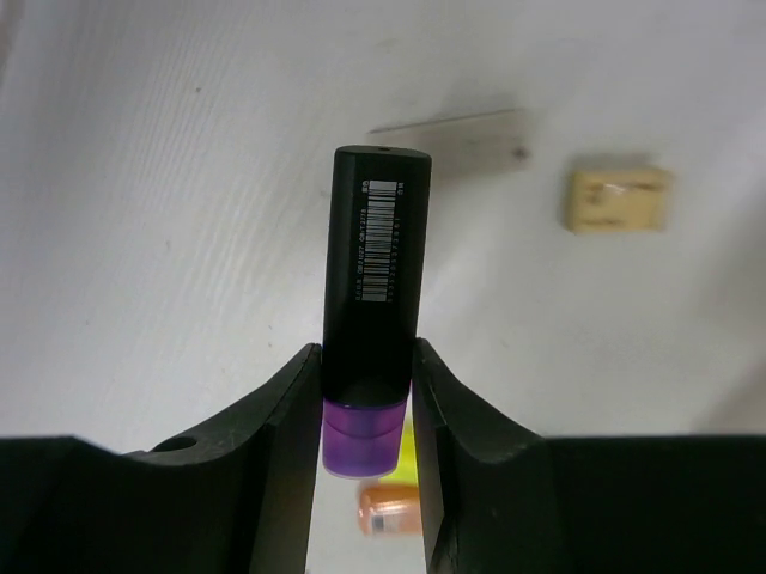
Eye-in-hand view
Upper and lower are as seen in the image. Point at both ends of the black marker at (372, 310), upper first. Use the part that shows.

(379, 147) and (365, 477)

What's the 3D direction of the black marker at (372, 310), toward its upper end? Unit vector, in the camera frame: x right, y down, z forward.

[0.05, -0.94, -0.34]

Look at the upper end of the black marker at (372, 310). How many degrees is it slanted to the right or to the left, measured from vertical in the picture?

2° right.

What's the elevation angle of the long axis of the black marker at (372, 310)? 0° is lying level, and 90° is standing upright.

4°.

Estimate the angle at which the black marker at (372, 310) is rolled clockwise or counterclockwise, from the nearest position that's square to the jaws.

4° CW.

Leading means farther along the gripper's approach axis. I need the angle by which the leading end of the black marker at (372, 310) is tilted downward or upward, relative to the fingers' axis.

60° up.

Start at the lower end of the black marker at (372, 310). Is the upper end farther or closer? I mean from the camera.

Closer.

